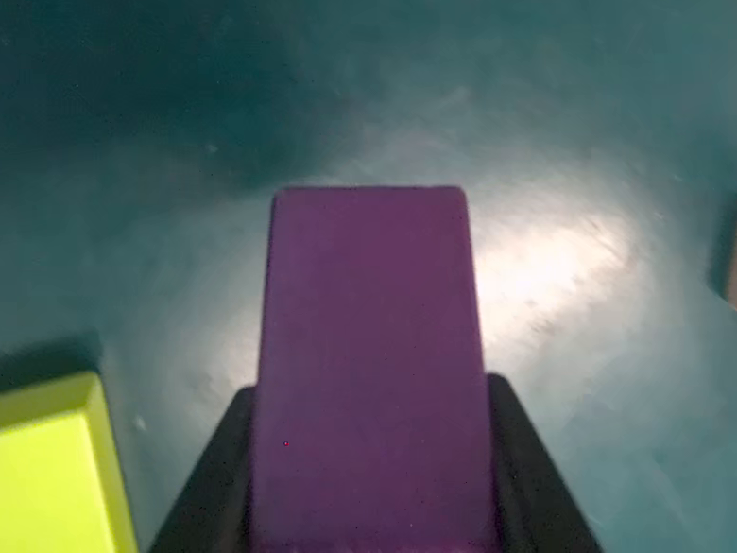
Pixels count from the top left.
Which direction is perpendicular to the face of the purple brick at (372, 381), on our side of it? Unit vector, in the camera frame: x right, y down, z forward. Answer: (0.07, -0.28, -0.96)
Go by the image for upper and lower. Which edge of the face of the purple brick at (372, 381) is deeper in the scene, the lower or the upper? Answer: upper
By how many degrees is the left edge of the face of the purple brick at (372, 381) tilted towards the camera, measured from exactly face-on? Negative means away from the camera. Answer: 4
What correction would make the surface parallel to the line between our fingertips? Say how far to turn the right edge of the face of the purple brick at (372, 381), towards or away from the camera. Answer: turn it 4° towards the camera
